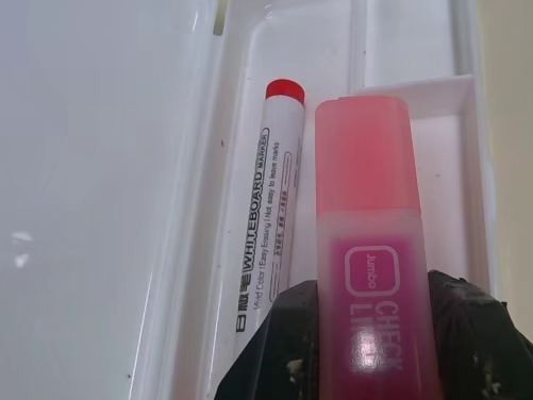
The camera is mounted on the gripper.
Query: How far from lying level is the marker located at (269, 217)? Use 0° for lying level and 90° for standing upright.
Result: 1°.
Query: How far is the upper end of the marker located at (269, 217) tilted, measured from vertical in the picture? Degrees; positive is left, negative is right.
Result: -7
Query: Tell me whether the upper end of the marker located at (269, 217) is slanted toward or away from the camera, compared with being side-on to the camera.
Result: Away.
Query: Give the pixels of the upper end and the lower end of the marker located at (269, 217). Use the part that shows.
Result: (287, 79) and (252, 350)
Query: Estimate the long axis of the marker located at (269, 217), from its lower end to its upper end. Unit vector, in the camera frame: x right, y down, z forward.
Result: [0.13, -0.88, 0.45]
